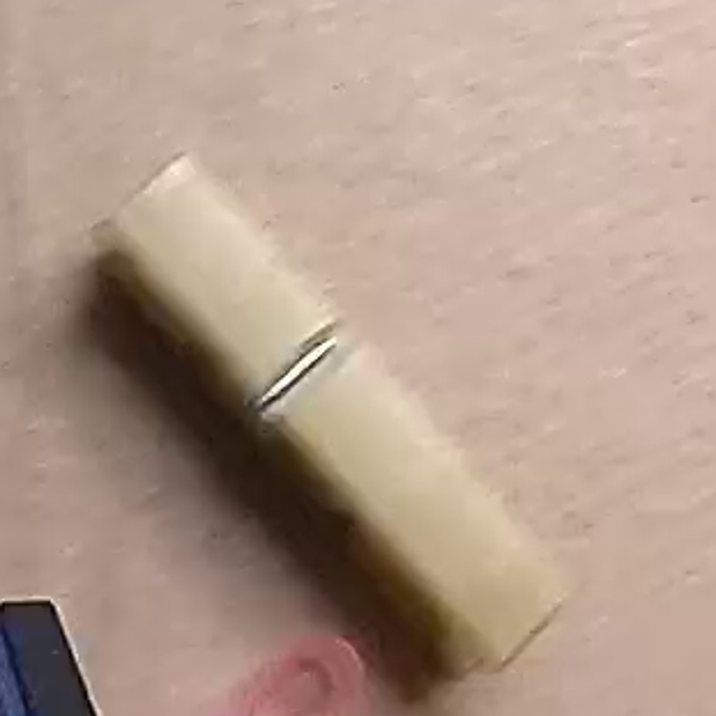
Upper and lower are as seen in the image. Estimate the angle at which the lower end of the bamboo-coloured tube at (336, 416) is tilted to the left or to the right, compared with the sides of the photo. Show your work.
Ends: lower (521, 648); upper (142, 189)
Result: 40 degrees right
